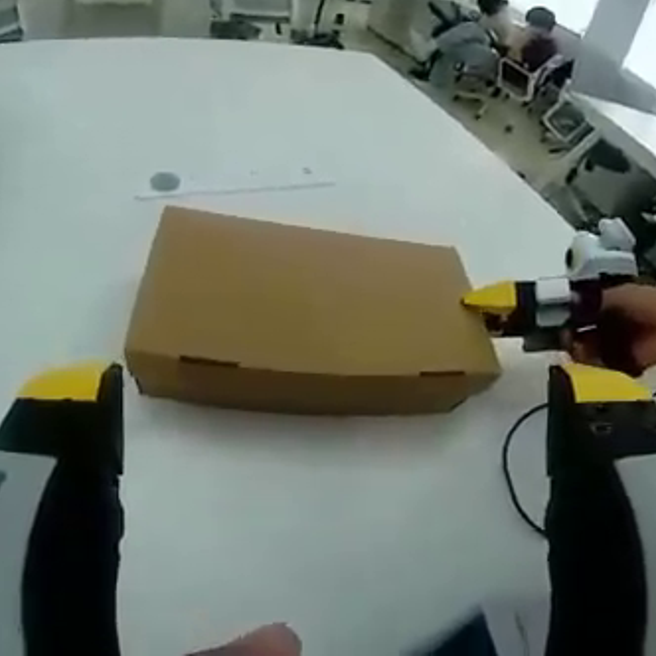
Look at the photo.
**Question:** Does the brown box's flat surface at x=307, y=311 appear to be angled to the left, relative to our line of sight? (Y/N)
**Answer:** N

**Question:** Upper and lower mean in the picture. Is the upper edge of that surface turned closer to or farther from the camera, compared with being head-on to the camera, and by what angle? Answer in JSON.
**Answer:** {"direction": "farther", "degrees": 36}

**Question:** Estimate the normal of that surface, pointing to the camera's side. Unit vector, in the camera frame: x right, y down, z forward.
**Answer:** (0.25, -0.55, -0.80)

